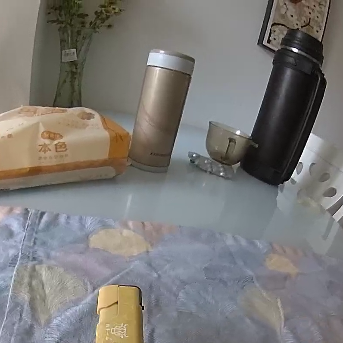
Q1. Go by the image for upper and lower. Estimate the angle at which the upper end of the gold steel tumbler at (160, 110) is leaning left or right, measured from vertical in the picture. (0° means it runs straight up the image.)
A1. right by 12°

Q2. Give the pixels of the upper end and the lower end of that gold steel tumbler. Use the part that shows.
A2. (172, 51) and (147, 170)

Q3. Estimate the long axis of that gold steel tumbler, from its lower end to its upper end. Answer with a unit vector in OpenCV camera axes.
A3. x=0.25, y=-0.91, z=-0.33

